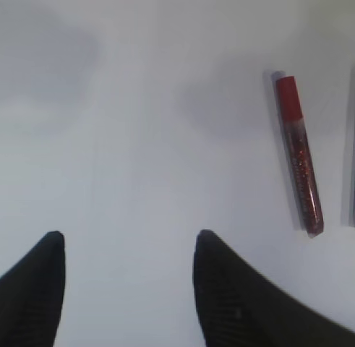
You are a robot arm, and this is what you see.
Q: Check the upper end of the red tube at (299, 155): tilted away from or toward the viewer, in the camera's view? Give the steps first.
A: Ends: upper (284, 77); lower (315, 236)
Axis, lower to upper (right, down, forward): [-0.23, -0.95, -0.23]
Result: toward
